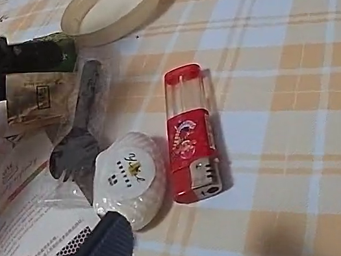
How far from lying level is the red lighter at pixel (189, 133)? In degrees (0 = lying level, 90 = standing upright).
3 deg
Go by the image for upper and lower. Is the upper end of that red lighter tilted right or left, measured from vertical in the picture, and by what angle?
left by 6 deg
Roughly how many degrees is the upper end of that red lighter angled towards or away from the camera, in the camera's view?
away from the camera by 45 deg
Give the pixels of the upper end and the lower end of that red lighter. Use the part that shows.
(183, 64) and (197, 202)
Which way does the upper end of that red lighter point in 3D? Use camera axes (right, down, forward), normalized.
(-0.03, -0.72, 0.70)
